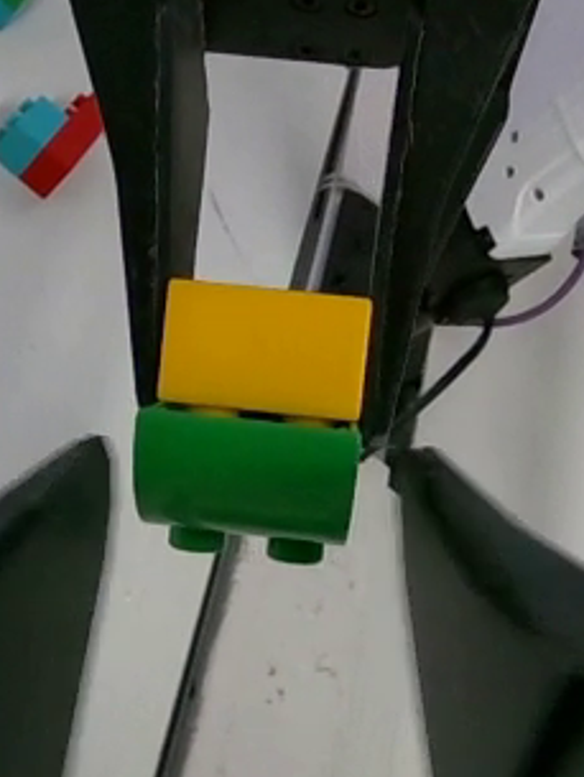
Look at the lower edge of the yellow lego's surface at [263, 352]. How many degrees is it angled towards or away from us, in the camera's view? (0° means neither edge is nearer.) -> Away from us by 2 deg
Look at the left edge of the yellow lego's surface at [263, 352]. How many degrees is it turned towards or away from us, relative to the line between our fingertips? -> Away from us by 2 deg
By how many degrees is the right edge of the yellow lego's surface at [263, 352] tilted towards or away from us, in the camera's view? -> Towards us by 4 deg
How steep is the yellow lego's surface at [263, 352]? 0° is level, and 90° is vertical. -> 51 deg
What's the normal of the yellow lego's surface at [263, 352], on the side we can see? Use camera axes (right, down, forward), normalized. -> (-0.04, 0.08, -1.00)
